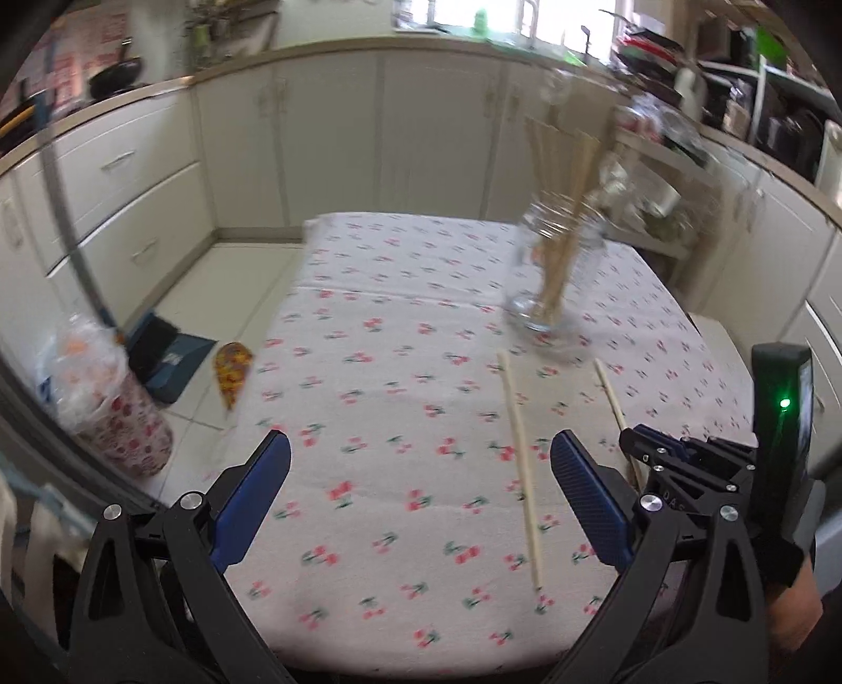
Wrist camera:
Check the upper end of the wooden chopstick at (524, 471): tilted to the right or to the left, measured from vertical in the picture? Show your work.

Ends: upper (502, 349); lower (538, 592)
Result: to the left

